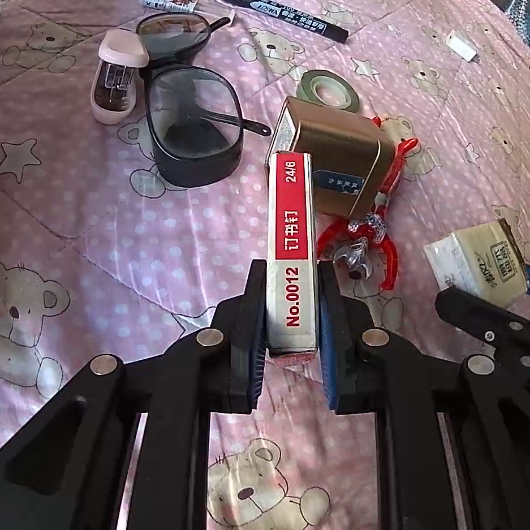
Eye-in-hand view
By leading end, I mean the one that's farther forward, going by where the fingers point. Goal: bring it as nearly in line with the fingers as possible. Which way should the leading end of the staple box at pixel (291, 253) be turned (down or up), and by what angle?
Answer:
Turn it down by 42°.
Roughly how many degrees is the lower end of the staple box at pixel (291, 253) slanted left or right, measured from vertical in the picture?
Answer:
0°.
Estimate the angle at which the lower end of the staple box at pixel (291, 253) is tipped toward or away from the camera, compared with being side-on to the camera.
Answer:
Toward by 23°.
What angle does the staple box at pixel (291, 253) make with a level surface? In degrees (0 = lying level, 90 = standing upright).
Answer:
0°.
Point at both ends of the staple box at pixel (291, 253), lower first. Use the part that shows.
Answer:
(291, 355) and (290, 151)
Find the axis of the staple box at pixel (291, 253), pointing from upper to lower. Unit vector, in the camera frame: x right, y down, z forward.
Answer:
[-0.03, 0.95, -0.32]
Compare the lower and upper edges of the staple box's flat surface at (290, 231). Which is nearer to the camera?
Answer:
Lower.
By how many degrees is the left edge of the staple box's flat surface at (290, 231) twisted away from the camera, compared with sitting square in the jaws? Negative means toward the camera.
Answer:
0
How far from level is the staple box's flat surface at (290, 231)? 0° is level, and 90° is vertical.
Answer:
21°.
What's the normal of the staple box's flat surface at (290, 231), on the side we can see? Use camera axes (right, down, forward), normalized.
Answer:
[-0.06, -0.34, -0.94]
